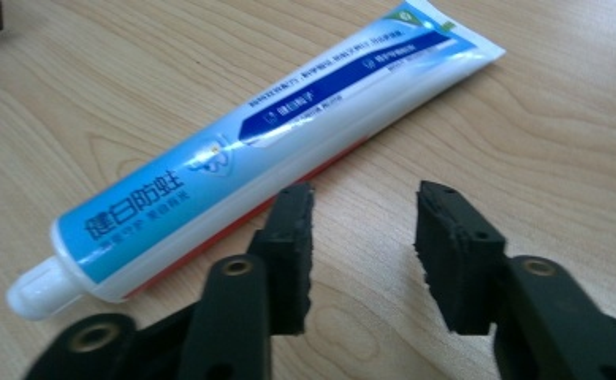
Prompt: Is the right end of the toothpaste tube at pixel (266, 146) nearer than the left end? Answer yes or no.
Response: No

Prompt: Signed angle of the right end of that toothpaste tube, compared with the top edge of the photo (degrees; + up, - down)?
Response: 33

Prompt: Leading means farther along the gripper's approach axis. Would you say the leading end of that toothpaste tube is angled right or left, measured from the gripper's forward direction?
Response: Right

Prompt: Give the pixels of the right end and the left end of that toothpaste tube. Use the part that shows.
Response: (482, 6) and (15, 310)

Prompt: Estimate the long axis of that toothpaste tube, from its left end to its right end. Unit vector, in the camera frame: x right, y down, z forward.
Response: (0.79, -0.57, 0.21)

